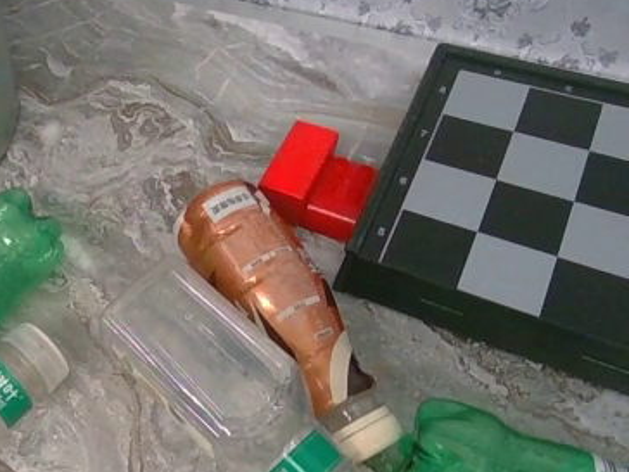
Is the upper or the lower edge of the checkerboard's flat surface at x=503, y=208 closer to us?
lower
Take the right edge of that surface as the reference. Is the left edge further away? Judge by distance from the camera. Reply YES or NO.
NO
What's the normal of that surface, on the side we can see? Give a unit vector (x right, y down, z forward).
(0.13, -0.58, -0.81)
